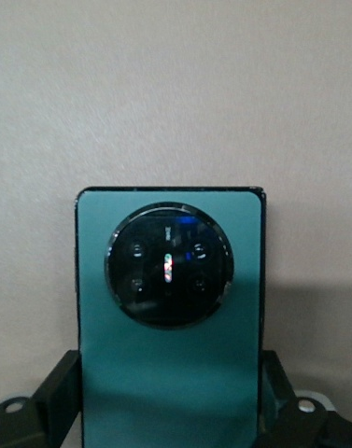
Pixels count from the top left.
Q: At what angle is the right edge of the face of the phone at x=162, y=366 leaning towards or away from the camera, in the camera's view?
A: 6 degrees towards the camera
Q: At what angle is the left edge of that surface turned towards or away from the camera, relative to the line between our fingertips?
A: 1 degree away from the camera
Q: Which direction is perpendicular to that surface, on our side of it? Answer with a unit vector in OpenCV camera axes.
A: (-0.07, 0.07, -1.00)
